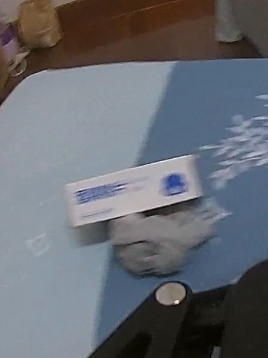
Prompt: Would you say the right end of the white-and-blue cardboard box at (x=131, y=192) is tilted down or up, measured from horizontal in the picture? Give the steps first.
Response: Ends: right (x=199, y=172); left (x=65, y=211)
Result: up

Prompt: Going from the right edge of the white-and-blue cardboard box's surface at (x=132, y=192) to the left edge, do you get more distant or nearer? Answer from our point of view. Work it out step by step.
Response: Normal (right, down, forward): (-0.20, -0.04, -0.98)
Result: more distant

